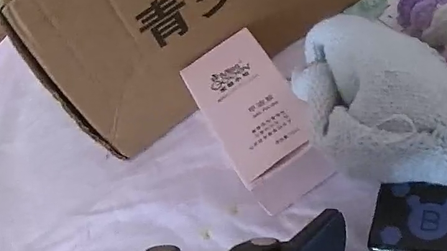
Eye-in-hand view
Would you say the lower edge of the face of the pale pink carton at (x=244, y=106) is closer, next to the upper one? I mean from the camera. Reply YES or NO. YES
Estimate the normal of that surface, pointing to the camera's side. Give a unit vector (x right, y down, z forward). x=-0.39, y=-0.57, z=-0.72
